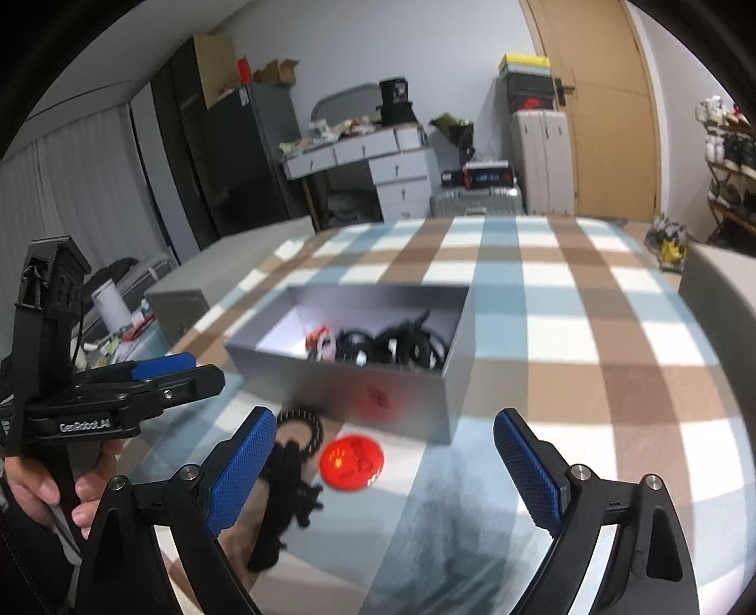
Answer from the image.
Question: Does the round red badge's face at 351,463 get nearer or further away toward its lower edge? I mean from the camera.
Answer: Nearer

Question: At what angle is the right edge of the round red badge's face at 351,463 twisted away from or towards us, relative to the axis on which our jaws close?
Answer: 4° towards us

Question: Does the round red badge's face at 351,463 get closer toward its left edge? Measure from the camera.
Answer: No

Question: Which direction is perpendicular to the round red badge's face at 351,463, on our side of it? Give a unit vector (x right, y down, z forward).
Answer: (-0.08, -0.84, -0.54)

